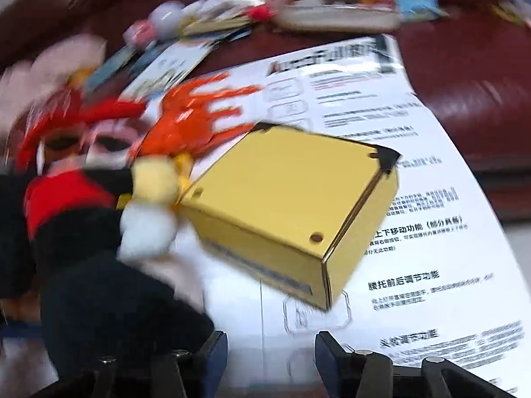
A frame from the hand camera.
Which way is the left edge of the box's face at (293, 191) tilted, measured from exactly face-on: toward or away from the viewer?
Away
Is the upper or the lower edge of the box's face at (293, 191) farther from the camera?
Upper
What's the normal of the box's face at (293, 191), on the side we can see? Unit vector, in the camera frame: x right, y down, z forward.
(-0.21, -0.71, -0.68)
